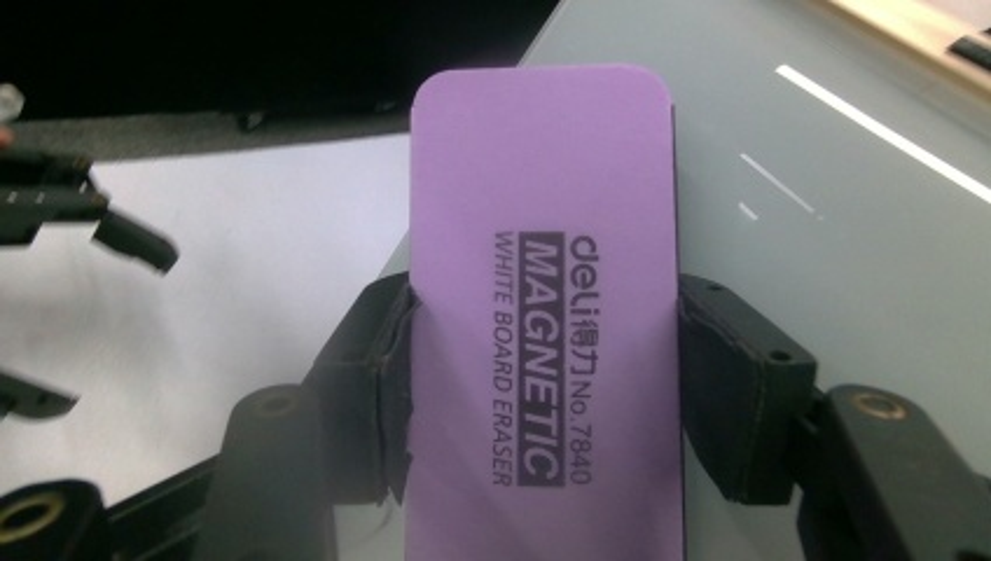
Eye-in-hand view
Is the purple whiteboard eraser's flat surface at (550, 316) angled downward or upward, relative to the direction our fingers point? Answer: up
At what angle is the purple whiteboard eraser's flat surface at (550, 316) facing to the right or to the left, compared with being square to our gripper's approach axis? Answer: left by 7 deg
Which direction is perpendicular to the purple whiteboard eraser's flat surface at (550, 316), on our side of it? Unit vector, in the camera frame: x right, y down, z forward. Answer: x=-0.10, y=-0.05, z=-0.99
